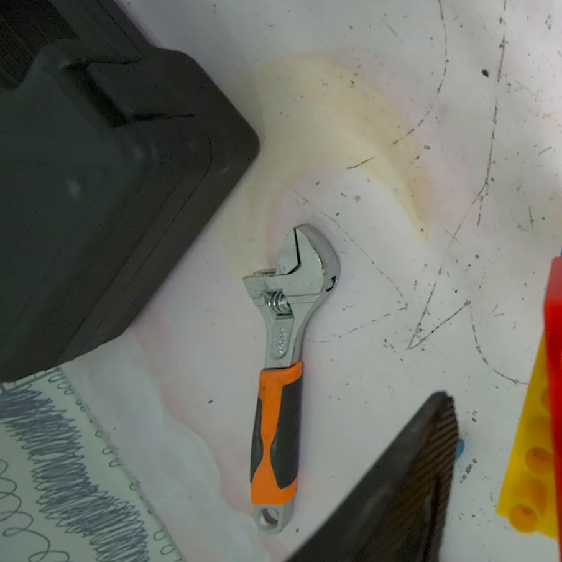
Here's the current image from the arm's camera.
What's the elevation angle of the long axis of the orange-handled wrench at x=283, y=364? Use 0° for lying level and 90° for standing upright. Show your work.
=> Ends: upper x=300, y=224; lower x=263, y=536
Axis, lower to upper (right, down, forward): [0.04, -0.89, -0.46]
Up: [-0.70, 0.32, -0.64]
Result: 1 deg
